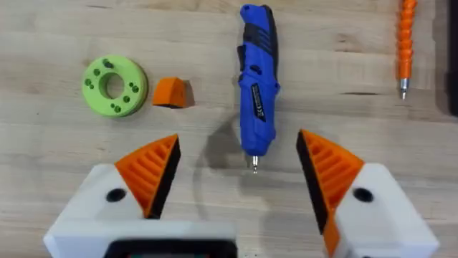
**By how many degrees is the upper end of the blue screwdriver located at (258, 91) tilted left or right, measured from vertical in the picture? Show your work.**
Ends: upper (259, 4); lower (256, 173)
Result: 1 deg right

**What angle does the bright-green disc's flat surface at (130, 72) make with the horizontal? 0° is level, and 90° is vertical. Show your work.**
Normal (right, down, forward): x=-0.04, y=0.02, z=-1.00
Up: x=-0.05, y=0.03, z=-1.00
Result: 0 deg

